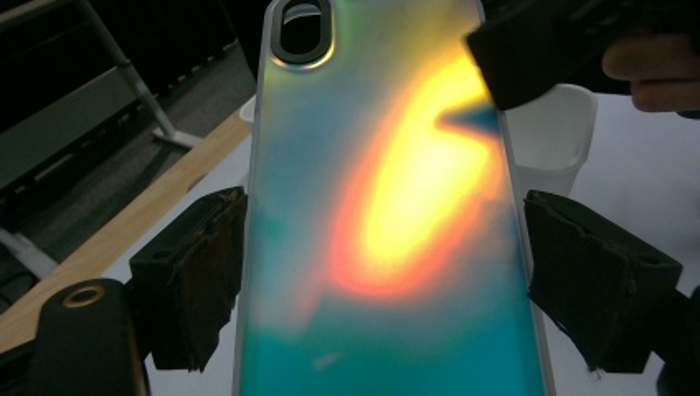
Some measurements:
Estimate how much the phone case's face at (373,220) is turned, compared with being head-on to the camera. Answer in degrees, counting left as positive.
0
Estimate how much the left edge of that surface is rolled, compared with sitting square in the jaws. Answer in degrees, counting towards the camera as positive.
-4
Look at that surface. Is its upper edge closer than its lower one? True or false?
false
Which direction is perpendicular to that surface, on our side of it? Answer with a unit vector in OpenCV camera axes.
x=-0.06, y=-0.26, z=-0.96
